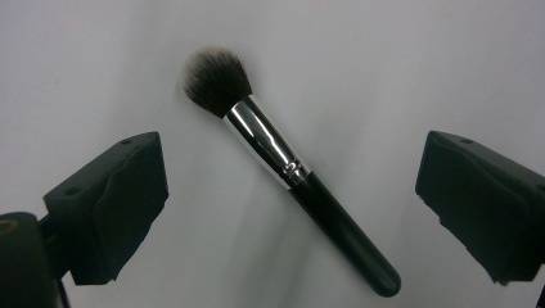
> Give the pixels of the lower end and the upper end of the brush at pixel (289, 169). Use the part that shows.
(396, 293) and (192, 55)
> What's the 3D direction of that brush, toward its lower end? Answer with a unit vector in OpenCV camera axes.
(0.65, 0.76, 0.06)
